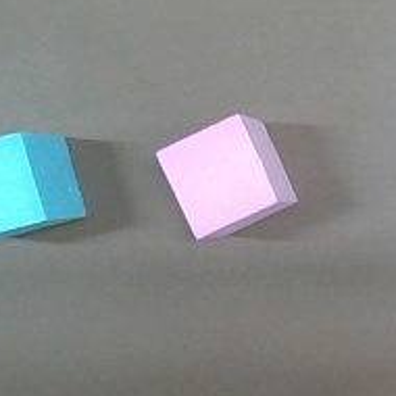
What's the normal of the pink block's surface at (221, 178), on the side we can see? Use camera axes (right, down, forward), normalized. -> x=-0.37, y=0.02, z=-0.93
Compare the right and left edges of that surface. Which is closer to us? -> The right edge
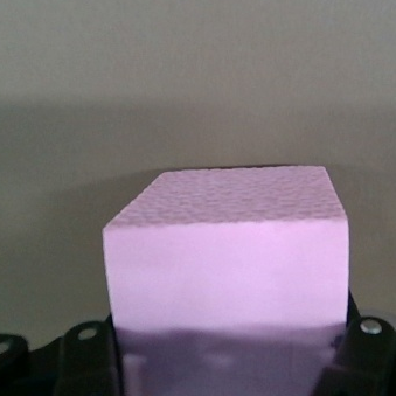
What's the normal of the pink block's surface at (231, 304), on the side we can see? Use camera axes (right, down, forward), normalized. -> x=-0.12, y=0.36, z=-0.92
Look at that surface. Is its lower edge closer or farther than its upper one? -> Farther
